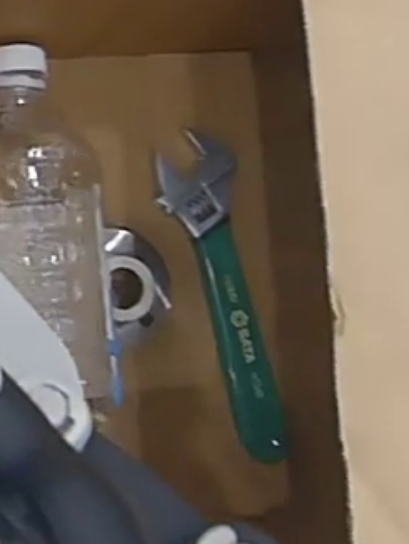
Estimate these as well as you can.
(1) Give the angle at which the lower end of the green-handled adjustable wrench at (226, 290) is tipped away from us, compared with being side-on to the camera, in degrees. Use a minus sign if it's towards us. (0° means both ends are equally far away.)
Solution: 4
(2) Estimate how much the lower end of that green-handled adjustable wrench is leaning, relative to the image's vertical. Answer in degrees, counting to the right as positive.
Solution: 15
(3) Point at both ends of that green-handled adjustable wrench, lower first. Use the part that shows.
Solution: (270, 462) and (183, 131)
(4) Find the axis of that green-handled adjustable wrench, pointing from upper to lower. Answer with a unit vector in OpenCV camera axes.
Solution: x=0.22, y=0.97, z=0.04
